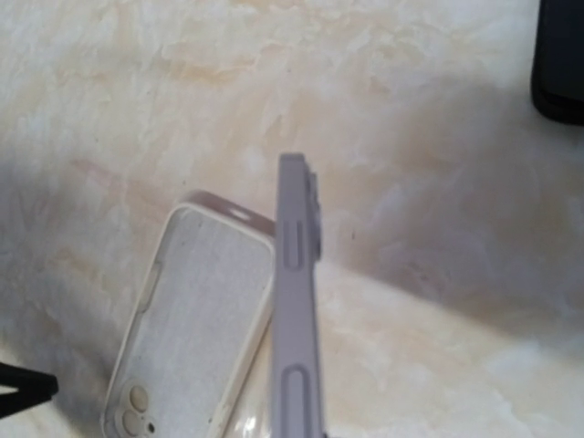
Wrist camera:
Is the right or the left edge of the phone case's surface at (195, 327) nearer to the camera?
right
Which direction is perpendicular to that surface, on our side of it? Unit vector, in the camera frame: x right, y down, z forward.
x=-0.46, y=-0.14, z=-0.88
